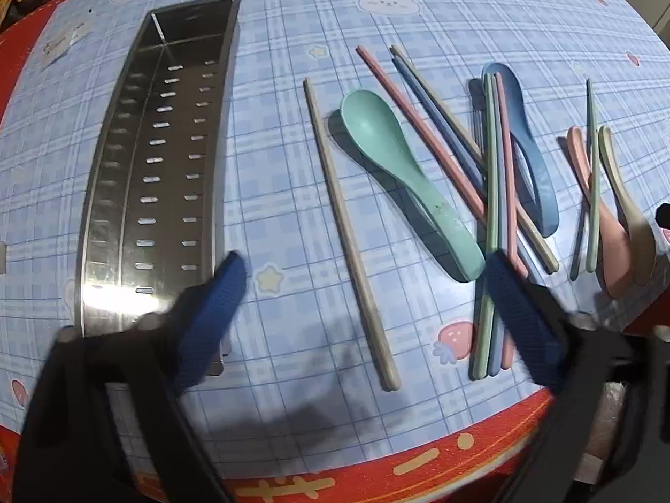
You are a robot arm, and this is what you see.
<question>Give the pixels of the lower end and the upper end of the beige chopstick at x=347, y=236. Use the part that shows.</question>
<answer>x=394, y=390 and x=306, y=78</answer>
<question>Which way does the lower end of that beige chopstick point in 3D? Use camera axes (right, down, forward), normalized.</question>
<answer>[0.25, 0.94, -0.22]</answer>
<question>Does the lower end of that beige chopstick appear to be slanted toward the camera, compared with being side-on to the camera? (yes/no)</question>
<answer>Yes.</answer>
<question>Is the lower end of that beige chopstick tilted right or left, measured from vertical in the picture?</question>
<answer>Right.</answer>
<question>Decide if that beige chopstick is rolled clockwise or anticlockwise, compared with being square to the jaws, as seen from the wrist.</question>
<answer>Anticlockwise.</answer>
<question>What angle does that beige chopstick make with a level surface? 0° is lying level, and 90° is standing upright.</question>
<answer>0°.</answer>
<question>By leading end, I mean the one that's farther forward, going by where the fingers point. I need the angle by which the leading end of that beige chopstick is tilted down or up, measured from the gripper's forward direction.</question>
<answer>Up by 48°.</answer>
